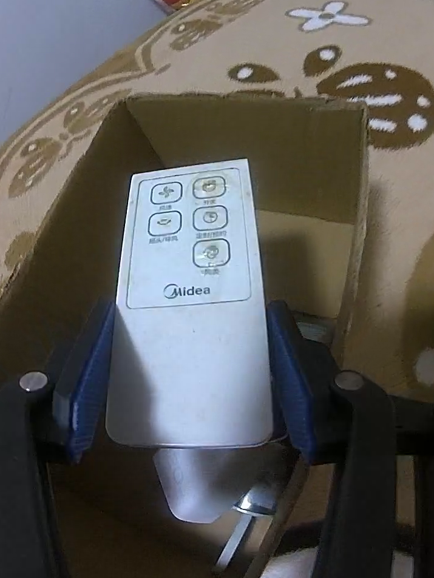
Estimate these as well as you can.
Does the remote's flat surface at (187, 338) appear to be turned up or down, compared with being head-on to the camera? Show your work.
Normal (right, down, forward): (-0.12, -0.38, -0.92)
Result: up
